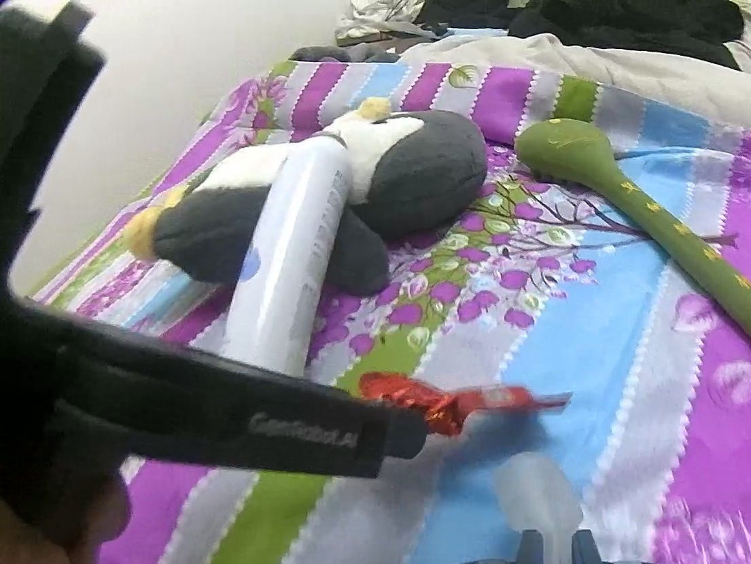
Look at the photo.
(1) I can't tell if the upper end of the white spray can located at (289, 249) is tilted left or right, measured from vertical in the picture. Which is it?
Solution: Right.
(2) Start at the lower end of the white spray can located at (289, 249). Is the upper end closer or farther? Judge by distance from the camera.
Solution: Farther.
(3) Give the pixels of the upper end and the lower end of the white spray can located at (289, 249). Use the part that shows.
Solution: (331, 134) and (259, 369)
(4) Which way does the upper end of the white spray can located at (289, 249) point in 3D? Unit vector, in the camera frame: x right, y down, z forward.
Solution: (0.16, -0.86, 0.48)
